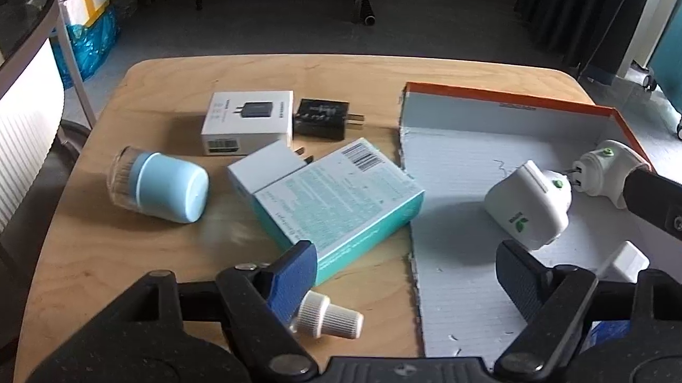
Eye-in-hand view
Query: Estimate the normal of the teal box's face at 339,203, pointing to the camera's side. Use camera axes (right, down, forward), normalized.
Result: [0.03, -0.64, -0.77]
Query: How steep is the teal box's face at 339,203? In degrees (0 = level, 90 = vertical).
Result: 1 degree
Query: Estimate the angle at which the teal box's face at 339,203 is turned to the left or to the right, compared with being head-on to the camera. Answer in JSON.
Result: {"direction": "right", "degrees": 2}
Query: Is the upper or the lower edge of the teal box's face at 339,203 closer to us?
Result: the lower edge
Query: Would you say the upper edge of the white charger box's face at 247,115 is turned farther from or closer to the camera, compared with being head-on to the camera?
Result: farther
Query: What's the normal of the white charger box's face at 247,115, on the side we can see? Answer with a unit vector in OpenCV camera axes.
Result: [0.04, -0.62, -0.78]
